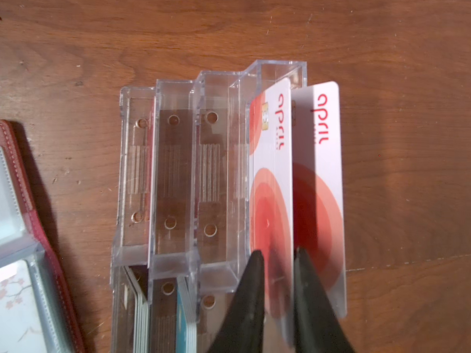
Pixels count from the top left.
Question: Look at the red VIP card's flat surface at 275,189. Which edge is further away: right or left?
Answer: the left edge

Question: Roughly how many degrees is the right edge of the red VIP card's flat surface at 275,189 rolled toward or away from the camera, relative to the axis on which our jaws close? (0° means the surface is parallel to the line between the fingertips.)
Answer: 63 degrees toward the camera

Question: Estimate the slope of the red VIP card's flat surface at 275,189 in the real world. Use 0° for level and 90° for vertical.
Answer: 77 degrees

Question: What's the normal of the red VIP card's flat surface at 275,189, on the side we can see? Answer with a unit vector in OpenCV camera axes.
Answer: x=-0.95, y=0.00, z=-0.31

